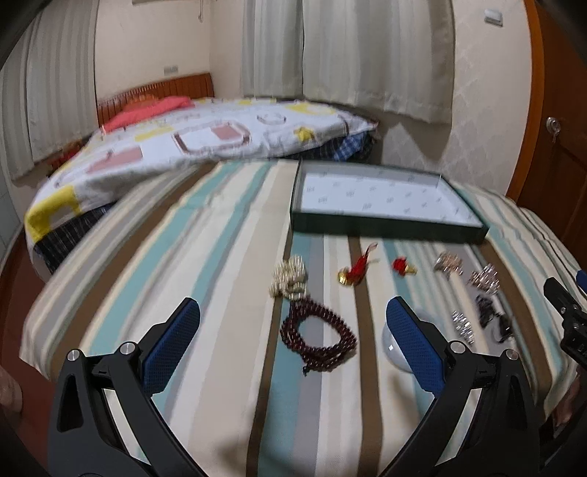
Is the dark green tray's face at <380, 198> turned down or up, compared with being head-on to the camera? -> up
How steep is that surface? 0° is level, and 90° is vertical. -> 0°
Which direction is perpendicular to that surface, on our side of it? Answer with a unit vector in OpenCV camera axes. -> x=0.00, y=-0.79, z=-0.62
